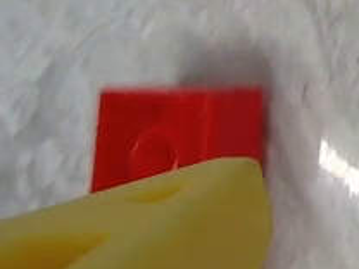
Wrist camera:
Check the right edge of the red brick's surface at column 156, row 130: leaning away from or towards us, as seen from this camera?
Towards

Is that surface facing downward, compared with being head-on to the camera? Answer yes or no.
Yes

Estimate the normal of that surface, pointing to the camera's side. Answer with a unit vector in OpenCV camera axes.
(-0.65, 0.16, -0.74)

